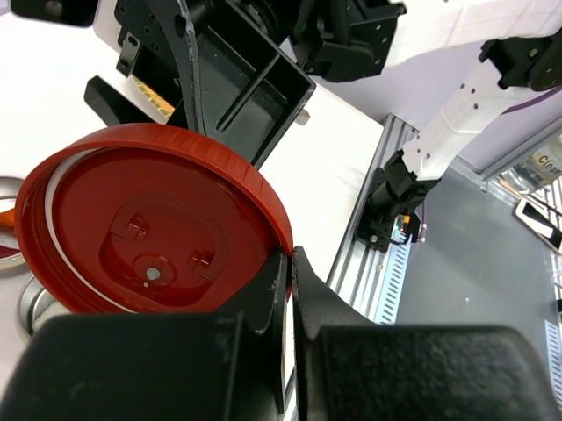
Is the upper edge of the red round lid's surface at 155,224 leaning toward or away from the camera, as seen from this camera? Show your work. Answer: Normal (right, down, forward): (-0.07, 0.56, -0.82)
Result: toward the camera
